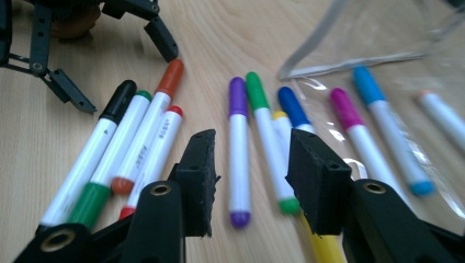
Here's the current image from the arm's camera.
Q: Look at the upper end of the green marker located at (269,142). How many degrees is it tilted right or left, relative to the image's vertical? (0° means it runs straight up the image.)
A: left by 15°
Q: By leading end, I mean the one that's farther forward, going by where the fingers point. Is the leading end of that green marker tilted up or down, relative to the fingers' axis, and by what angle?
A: up by 43°
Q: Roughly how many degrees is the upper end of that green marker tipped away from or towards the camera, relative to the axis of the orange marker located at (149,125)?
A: towards by 6°
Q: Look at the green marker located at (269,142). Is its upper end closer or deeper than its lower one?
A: deeper
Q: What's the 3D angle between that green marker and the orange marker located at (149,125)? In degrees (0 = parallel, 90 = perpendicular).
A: 20°
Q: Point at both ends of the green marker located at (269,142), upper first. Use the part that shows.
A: (251,72) and (289,215)
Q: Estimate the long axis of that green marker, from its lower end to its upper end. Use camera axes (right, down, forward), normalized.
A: [-0.15, -0.86, 0.49]
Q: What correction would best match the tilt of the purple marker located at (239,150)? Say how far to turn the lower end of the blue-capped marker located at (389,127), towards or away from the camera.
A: turn it towards the camera by 5°
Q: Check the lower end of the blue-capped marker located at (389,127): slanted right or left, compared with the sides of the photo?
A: right
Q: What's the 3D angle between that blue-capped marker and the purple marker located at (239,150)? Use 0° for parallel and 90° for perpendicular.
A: 7°
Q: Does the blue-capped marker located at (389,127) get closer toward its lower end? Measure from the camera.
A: yes
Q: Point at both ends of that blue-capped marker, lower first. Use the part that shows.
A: (425,195) and (358,66)
